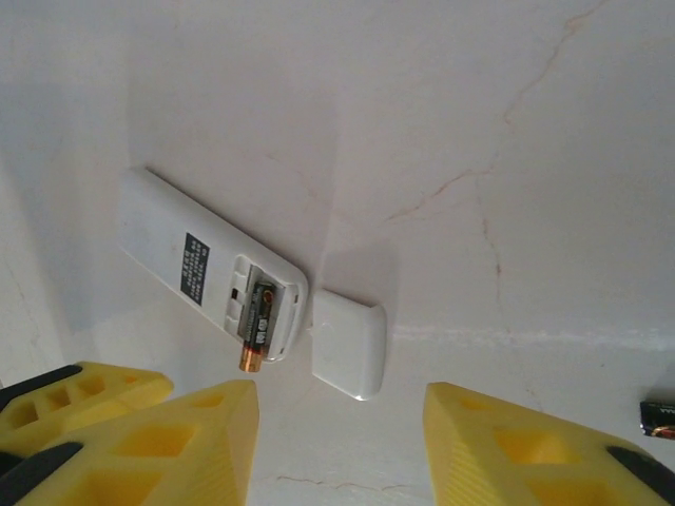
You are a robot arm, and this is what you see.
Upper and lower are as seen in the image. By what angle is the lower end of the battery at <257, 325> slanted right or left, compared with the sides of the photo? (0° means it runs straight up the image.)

11 degrees left

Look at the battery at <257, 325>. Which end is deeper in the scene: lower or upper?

the lower end

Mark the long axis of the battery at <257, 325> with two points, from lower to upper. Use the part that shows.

<248, 372> and <266, 281>

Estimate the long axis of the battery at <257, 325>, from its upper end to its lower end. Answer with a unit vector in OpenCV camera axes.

(-0.22, 0.96, 0.17)

